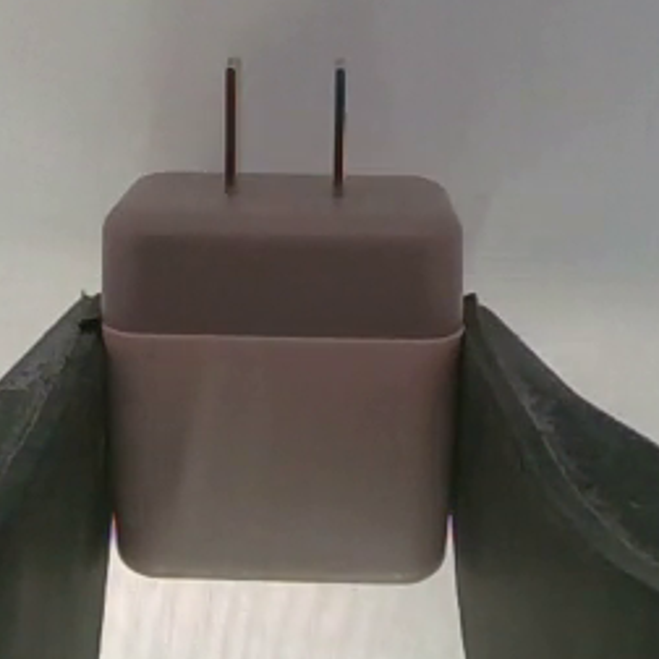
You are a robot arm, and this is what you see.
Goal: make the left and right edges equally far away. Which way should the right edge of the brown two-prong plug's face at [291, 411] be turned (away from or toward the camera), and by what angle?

Turn it 2 deg away from the camera.

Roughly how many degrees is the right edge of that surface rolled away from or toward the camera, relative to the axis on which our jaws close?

1 deg toward the camera.

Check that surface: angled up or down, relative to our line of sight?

Down.

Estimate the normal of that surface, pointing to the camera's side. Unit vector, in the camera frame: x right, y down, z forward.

[0.01, 0.34, -0.94]

